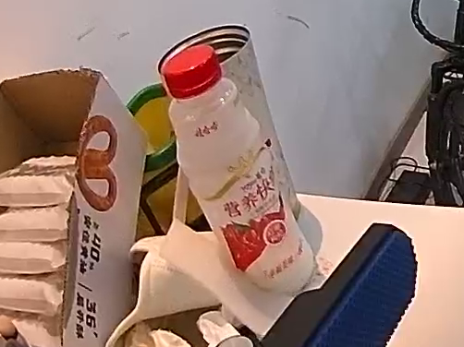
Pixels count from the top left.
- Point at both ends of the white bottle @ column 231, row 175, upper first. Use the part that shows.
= column 183, row 50 and column 292, row 295
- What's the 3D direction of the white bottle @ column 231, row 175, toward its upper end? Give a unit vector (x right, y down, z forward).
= (-0.38, -0.80, -0.46)
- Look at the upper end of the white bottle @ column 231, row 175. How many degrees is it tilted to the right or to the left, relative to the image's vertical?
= Left by 24 degrees.
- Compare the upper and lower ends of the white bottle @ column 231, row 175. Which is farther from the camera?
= Lower.
